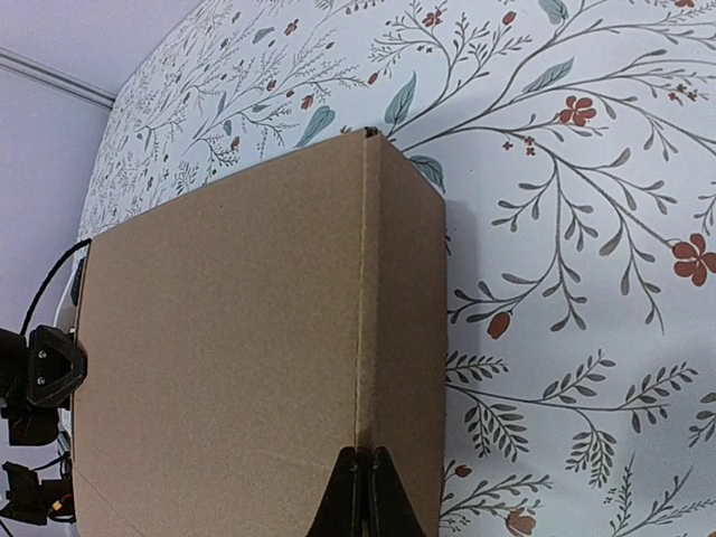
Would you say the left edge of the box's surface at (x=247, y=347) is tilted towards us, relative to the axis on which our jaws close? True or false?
False
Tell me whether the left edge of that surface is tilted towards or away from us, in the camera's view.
Away
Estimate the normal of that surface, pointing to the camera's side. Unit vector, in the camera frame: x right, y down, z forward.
[-0.52, -0.21, -0.83]
